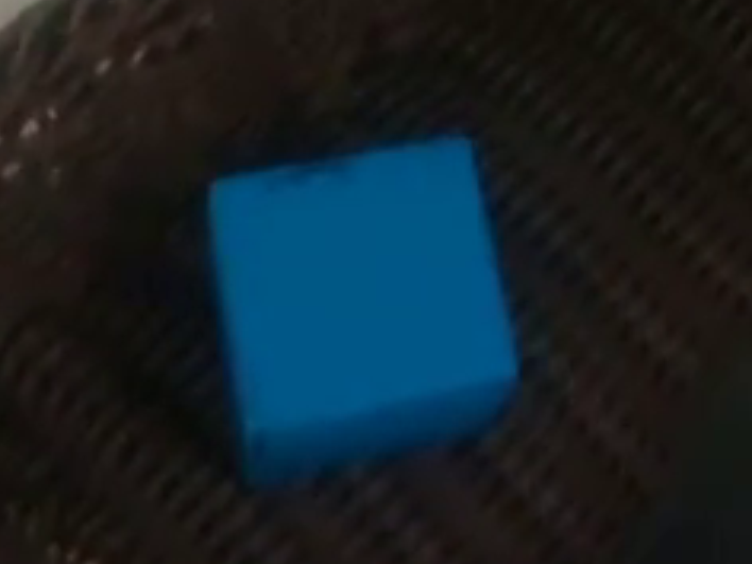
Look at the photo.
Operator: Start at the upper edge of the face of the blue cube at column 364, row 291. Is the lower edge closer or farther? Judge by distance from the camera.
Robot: closer
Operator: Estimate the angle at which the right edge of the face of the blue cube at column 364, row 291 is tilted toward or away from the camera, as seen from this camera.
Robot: away by 4°
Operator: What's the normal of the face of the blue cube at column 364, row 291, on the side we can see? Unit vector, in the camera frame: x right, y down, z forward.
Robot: (0.07, -0.27, -0.96)
